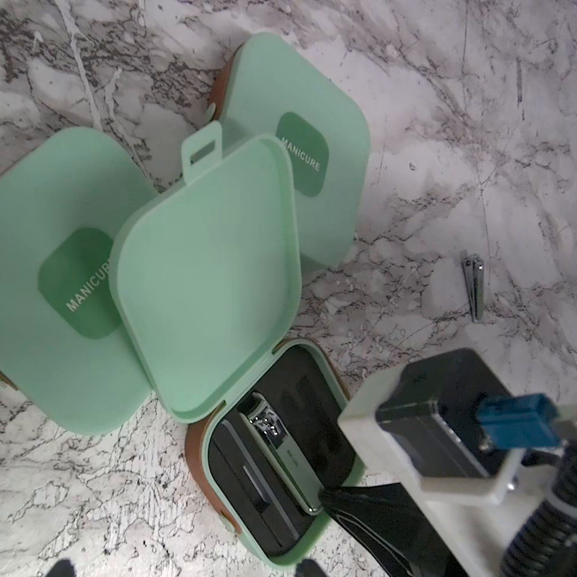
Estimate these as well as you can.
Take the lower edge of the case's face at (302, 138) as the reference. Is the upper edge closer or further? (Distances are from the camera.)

further

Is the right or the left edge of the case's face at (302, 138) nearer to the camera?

left

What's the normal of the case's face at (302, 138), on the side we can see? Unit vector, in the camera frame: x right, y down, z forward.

(0.67, -0.14, -0.73)

